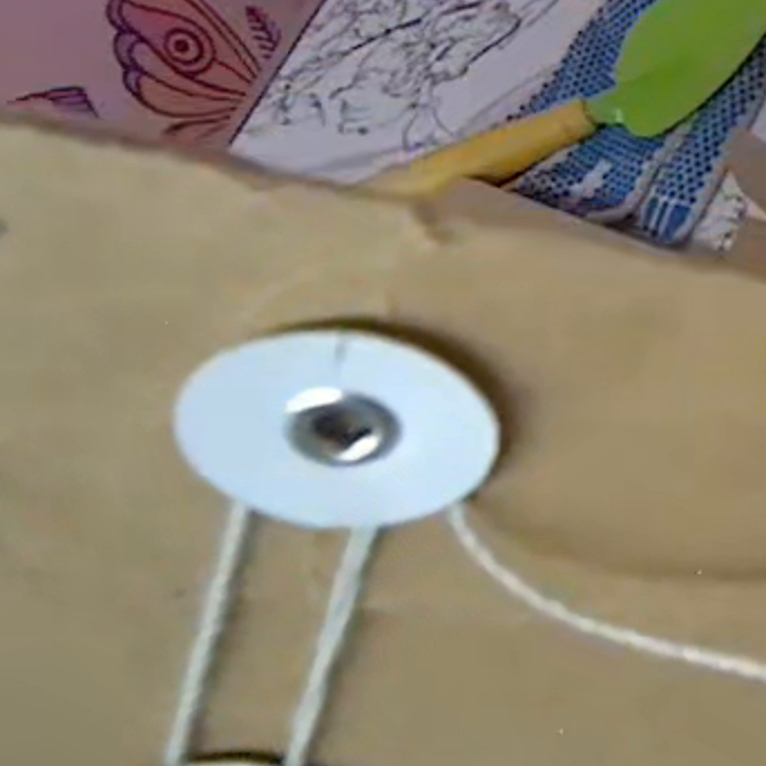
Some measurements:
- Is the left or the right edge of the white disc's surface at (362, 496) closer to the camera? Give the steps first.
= Normal (right, down, forward): x=-0.17, y=0.74, z=-0.65
Result: The right edge.
